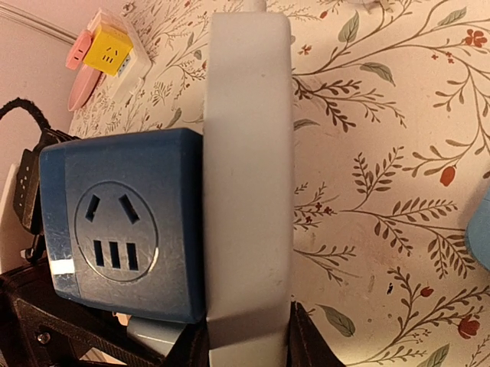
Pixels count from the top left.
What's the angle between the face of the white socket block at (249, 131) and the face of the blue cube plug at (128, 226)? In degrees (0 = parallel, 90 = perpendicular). 3°
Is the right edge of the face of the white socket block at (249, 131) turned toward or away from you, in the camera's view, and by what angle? 3° toward
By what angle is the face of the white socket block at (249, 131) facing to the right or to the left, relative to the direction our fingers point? 3° left
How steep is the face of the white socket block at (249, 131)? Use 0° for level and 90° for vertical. 36°
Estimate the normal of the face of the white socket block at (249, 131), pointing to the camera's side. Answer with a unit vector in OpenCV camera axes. (-0.06, -0.01, -1.00)
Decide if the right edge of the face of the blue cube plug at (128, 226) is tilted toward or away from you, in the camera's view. toward
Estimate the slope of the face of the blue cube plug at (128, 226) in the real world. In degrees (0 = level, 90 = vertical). 36°
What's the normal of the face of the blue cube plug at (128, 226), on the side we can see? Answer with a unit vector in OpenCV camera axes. (-0.08, 0.04, -1.00)
